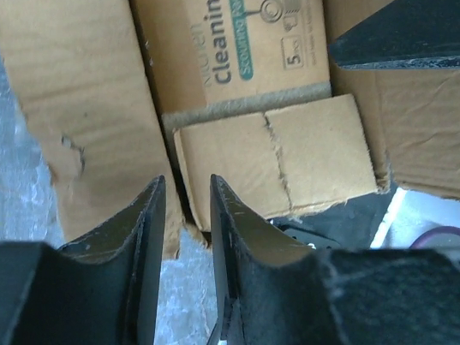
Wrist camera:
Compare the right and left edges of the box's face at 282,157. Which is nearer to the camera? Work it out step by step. Normal (right, down, forward): x=0.19, y=0.03, z=-0.98
Result: Left
